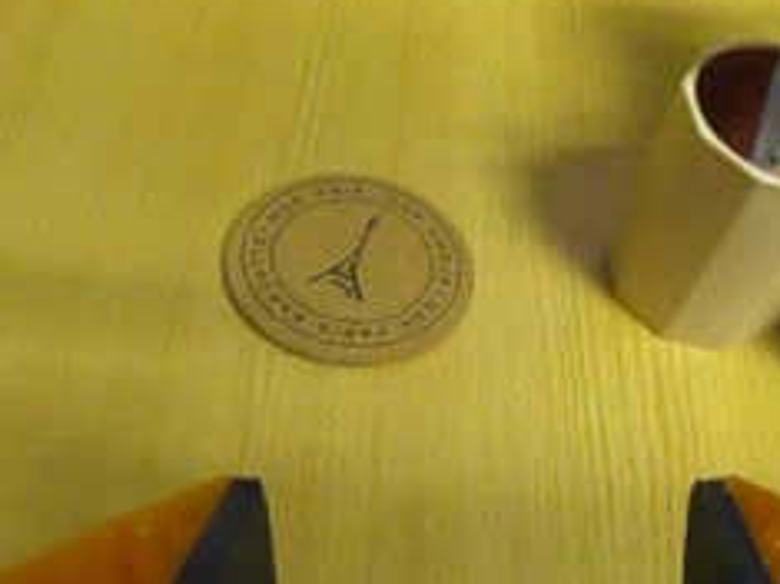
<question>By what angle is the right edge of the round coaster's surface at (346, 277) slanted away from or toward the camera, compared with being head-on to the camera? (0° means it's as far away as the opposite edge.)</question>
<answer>7 degrees away</answer>
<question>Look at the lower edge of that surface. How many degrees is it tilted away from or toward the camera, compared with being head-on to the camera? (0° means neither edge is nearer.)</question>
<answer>32 degrees toward</answer>
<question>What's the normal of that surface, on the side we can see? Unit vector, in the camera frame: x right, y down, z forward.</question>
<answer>(0.14, -0.51, -0.85)</answer>
